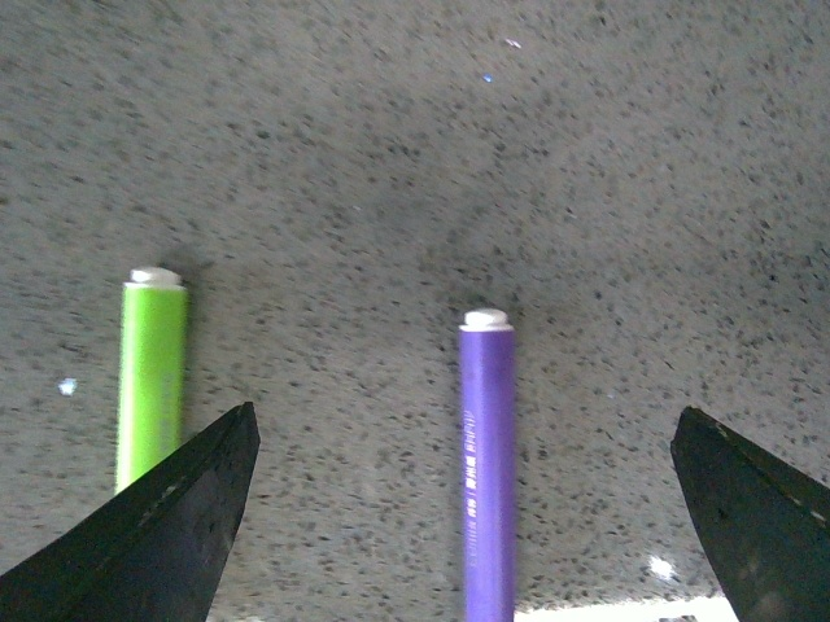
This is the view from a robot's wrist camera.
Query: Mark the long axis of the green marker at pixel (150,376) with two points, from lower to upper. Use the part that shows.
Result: (147,489) and (152,267)
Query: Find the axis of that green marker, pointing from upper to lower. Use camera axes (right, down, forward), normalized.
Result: [-0.04, 1.00, 0.01]
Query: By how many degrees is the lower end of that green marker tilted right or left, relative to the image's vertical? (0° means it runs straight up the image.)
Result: left by 1°
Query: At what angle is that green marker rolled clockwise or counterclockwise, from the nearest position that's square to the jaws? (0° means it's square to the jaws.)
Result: clockwise by 1°
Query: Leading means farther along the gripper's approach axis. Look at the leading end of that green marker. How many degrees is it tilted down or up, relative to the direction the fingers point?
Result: up by 61°
